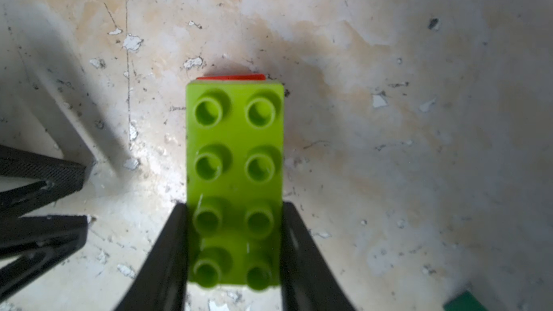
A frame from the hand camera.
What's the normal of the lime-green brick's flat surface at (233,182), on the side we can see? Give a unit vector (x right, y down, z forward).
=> x=0.13, y=0.32, z=-0.94
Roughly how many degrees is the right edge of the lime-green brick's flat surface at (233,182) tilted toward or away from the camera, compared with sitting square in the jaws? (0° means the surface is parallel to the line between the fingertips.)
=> toward by 2 degrees
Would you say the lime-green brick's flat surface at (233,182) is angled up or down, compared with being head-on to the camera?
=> down
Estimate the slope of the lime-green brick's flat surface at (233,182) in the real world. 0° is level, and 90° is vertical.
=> 1 degree
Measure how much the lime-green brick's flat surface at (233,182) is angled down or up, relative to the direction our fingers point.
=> up by 25 degrees
